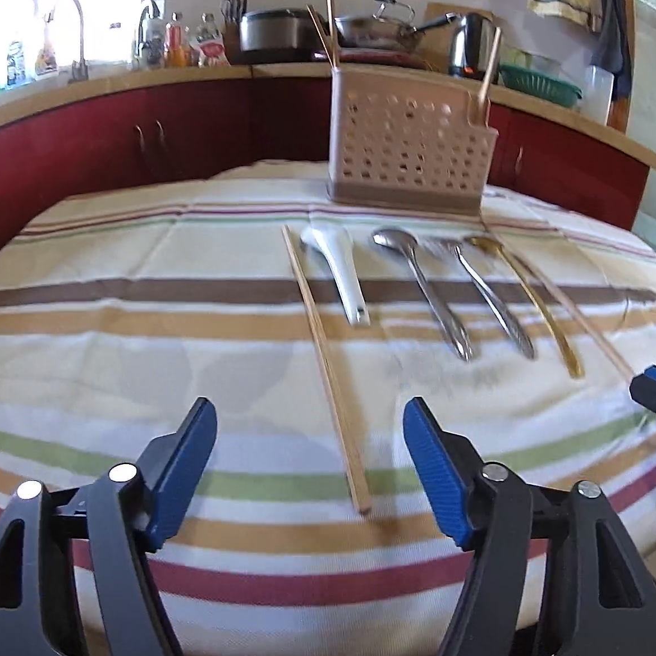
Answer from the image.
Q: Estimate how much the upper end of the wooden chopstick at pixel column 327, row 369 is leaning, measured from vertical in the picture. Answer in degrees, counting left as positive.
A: 16
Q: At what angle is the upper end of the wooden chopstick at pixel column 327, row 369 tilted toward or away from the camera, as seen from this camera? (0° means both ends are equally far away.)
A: 50° away from the camera
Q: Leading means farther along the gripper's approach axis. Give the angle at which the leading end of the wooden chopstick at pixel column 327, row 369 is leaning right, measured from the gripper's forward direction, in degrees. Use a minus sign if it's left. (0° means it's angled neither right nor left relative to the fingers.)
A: -11
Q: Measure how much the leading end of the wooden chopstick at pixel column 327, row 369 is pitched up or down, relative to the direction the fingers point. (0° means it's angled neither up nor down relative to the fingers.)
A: 25° up
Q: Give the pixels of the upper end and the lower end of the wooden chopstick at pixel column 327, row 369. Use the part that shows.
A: column 286, row 225 and column 368, row 513
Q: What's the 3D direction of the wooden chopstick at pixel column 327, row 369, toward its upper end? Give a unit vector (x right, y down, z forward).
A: (-0.21, -0.66, 0.72)
